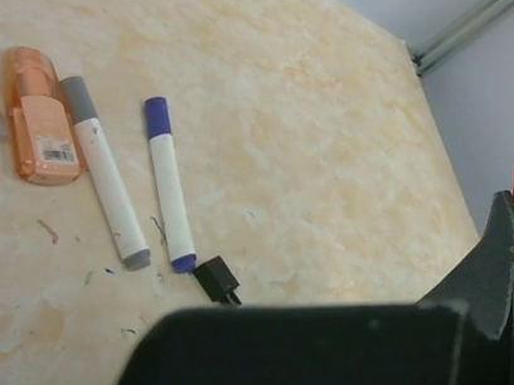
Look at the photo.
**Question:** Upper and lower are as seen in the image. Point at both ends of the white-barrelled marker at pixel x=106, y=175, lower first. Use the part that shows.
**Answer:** x=140, y=268 and x=69, y=78

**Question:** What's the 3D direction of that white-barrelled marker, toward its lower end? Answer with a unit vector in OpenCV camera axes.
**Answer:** (0.36, 0.88, -0.32)

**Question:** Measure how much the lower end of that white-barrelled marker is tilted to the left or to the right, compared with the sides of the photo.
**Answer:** 20° right

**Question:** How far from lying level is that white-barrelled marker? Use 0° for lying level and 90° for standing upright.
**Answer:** 1°

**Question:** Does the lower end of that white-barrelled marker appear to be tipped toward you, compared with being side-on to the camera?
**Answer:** yes

